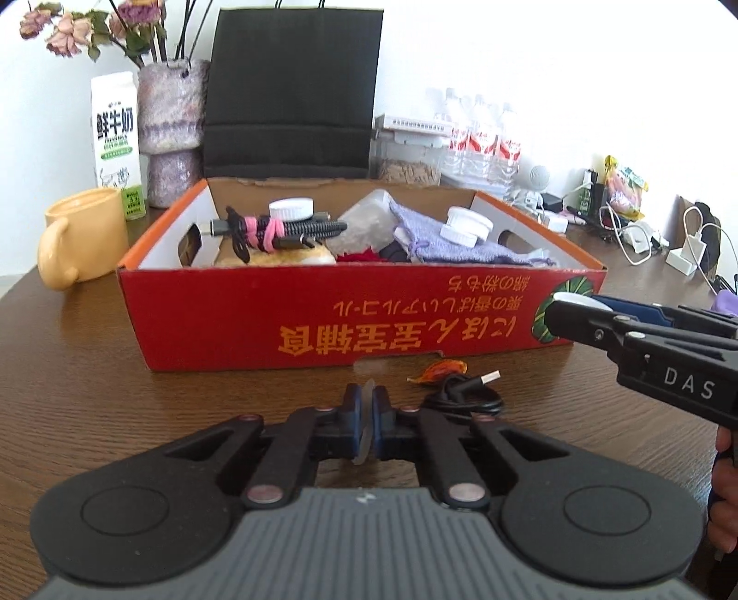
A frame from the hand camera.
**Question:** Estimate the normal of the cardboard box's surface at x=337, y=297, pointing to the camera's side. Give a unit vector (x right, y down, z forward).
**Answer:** [0.21, 0.56, -0.80]

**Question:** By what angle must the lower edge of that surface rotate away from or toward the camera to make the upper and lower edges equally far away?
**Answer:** turn it 34 degrees toward the camera

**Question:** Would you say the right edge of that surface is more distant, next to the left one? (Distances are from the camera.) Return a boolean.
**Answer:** true

